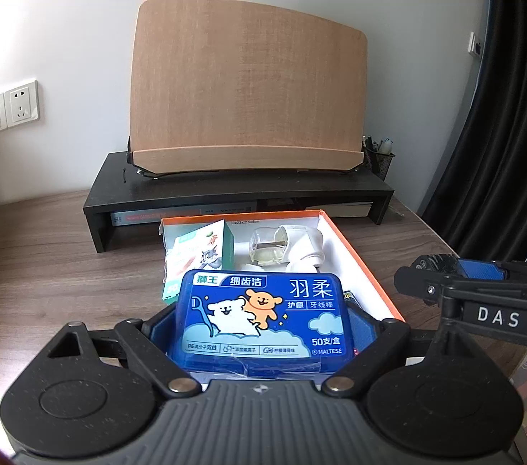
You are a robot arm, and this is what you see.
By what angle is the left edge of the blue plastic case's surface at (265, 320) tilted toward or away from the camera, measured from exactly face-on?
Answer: 4° toward
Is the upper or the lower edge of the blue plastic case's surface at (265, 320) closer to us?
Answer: lower
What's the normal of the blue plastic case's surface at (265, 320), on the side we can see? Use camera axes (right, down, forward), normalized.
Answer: x=0.05, y=-0.71, z=-0.70
